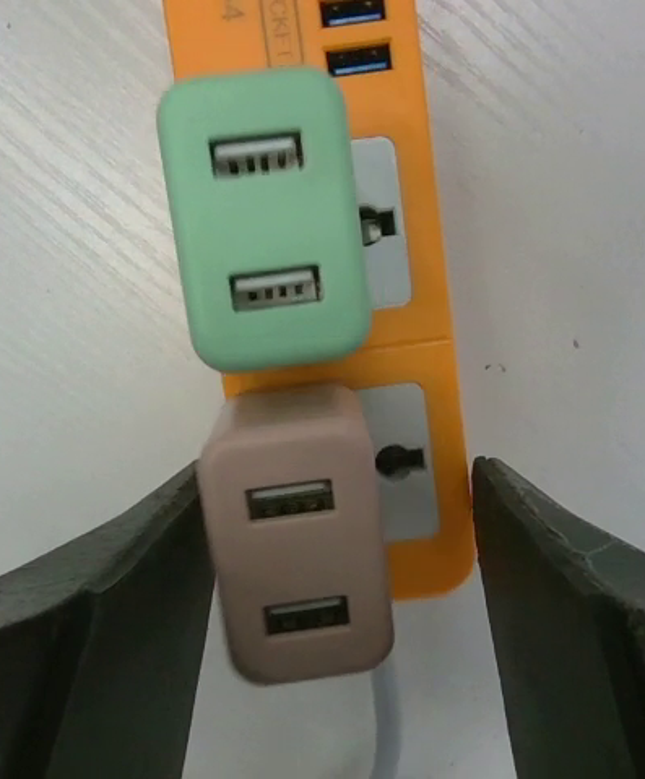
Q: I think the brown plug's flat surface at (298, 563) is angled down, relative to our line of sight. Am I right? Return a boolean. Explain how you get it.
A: Normal (right, down, forward): x=0.06, y=0.11, z=-0.99
Result: true
